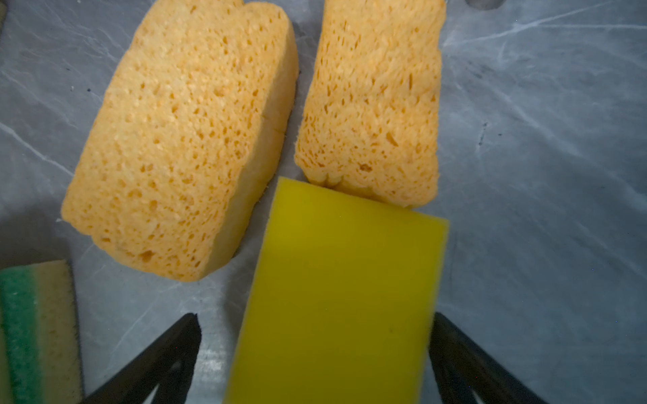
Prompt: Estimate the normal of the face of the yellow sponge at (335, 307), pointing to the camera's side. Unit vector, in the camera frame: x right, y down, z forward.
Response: [0.05, -0.08, -1.00]

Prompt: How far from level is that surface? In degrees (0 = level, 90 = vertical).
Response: 3 deg

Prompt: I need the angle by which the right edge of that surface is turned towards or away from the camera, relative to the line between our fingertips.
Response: away from the camera by 1 deg

